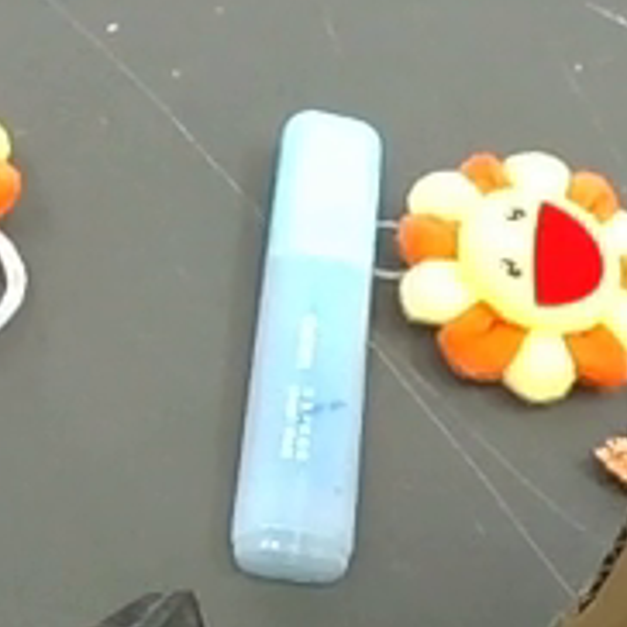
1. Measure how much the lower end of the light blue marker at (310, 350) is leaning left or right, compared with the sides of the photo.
left by 5°
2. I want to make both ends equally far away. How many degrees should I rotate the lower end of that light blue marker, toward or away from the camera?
turn it away from the camera by 37°
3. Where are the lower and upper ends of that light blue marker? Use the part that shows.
(290, 581) and (332, 115)
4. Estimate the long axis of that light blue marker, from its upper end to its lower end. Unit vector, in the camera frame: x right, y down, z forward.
[-0.07, 0.79, -0.61]
